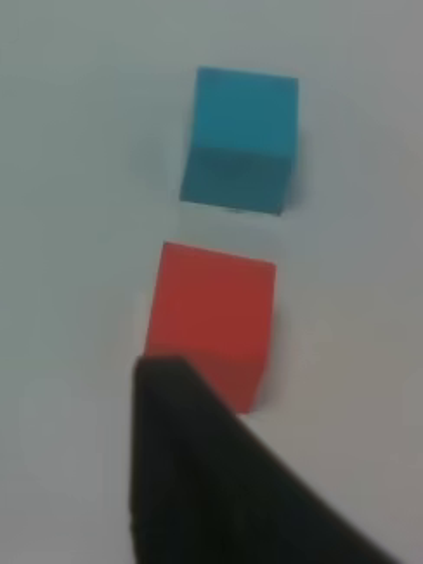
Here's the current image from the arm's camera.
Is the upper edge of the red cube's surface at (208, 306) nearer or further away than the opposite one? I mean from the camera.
Further away.
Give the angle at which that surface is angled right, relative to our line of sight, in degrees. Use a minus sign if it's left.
10
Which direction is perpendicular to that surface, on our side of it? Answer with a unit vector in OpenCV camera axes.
x=0.15, y=-0.50, z=-0.85
